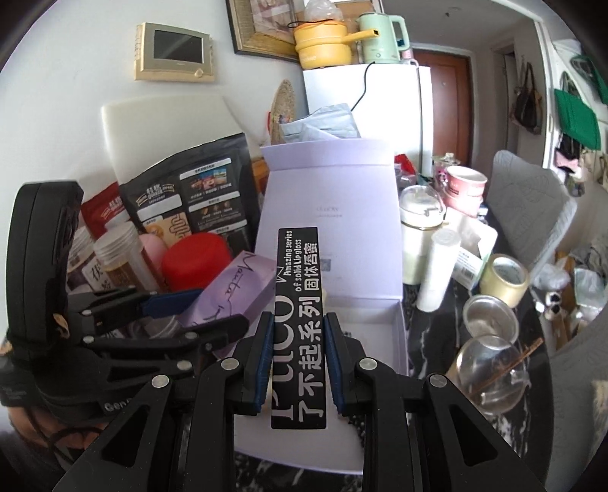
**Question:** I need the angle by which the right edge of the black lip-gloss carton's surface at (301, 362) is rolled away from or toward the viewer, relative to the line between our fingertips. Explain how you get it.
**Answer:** Normal (right, down, forward): (-0.04, -0.64, -0.76)
Line between the fingertips: (1.00, 0.00, 0.02)
Result: Toward by 4°

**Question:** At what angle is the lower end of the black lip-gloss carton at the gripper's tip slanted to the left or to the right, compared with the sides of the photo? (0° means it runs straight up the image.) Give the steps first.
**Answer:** Ends: lower (299, 430); upper (297, 227)
Result: Right by 1°

